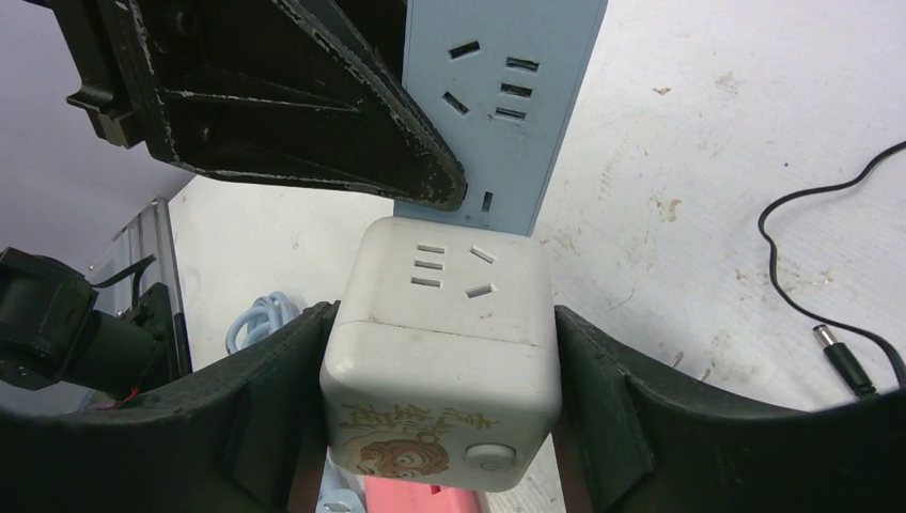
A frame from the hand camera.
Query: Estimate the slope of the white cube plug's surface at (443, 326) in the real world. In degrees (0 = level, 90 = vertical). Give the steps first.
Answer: Normal (right, down, forward): [0.10, -0.67, -0.74]
Up: [-0.47, -0.49, -0.74]
Result: 35°.
